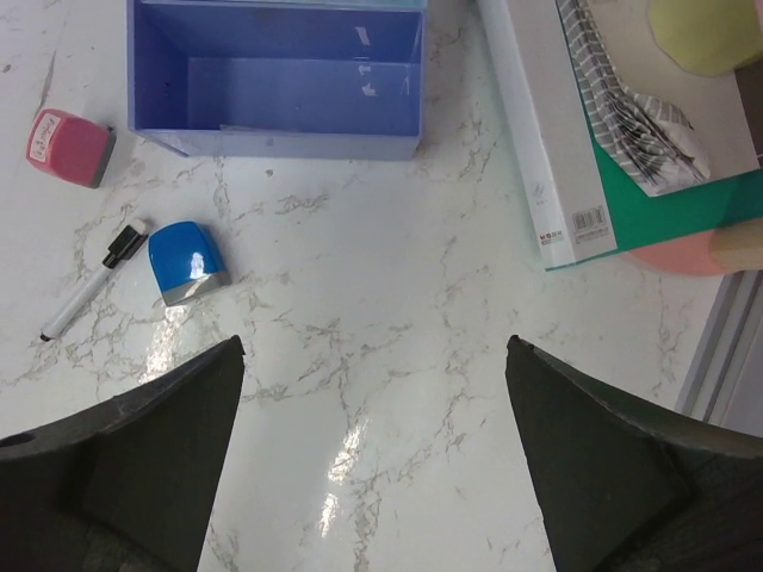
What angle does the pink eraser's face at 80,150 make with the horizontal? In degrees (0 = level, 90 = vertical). 84 deg
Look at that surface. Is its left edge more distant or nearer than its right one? nearer
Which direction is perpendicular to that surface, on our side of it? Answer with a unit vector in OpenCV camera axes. (0.93, 0.36, -0.07)
